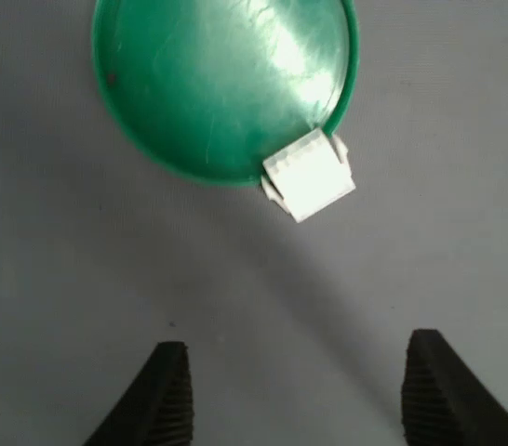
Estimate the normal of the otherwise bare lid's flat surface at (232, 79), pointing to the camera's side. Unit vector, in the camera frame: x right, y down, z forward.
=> (0.07, 0.22, -0.97)
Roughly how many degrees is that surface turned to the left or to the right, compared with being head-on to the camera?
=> 2 deg right
